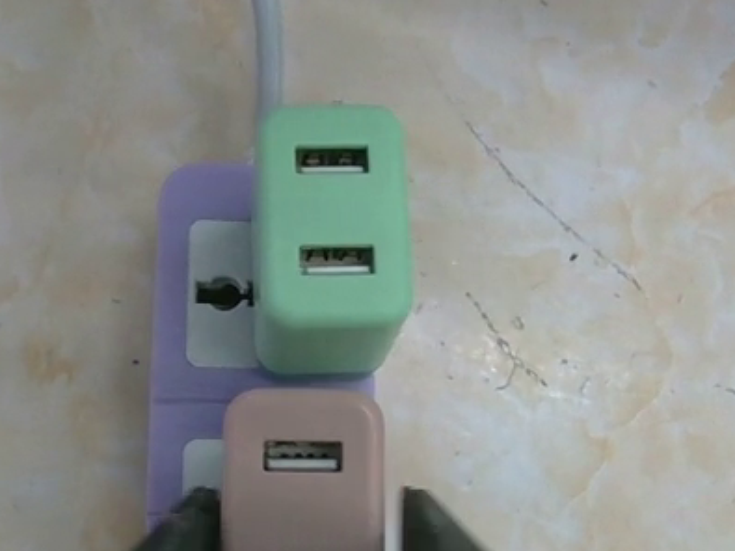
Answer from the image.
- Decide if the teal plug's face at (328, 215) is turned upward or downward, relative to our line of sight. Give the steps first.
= Normal (right, down, forward): x=0.14, y=-0.35, z=-0.93
Result: upward
